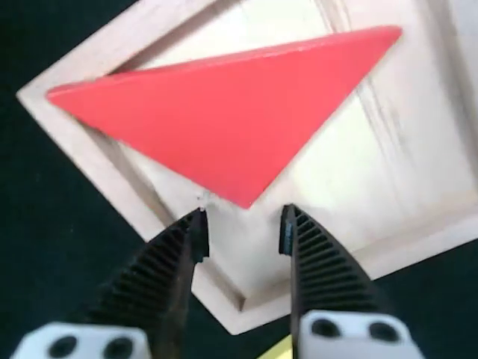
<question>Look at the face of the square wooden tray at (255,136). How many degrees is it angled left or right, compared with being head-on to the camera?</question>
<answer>Right by 4°.</answer>
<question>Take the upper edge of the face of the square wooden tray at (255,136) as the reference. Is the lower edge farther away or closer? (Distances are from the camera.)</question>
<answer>Farther away.</answer>
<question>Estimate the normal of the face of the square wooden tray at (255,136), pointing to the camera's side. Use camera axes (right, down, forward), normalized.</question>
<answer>[0.03, 0.50, -0.86]</answer>
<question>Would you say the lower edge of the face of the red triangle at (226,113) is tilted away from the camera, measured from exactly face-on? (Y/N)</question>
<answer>Y</answer>
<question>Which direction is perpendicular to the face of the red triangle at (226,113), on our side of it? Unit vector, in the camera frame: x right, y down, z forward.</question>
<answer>[0.02, 0.50, -0.87]</answer>
